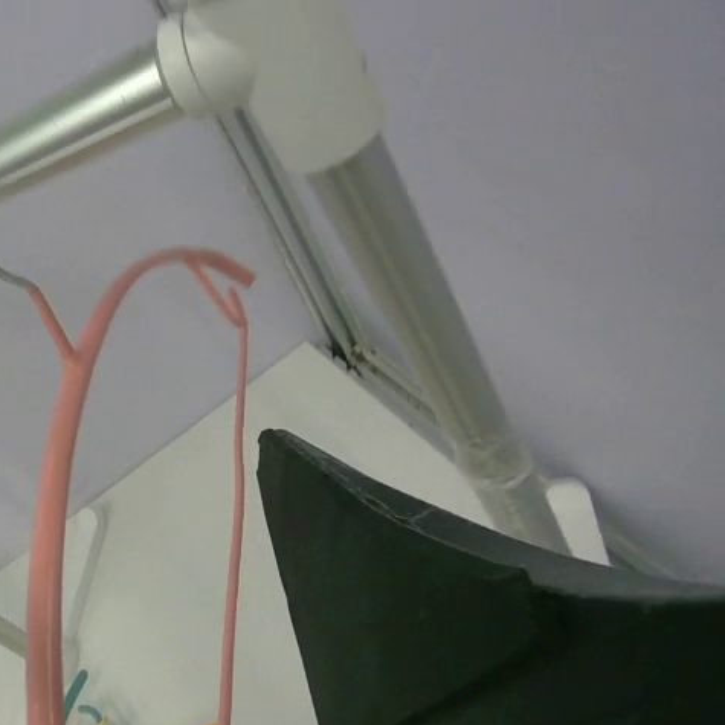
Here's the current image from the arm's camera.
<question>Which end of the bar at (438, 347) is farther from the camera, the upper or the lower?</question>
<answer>lower</answer>
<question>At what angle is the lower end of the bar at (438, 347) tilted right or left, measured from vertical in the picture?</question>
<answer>27 degrees right</answer>
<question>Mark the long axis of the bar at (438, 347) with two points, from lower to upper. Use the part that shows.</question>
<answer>(544, 559) and (342, 157)</answer>
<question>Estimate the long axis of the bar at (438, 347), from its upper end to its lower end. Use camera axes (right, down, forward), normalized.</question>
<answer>x=0.35, y=0.62, z=0.71</answer>
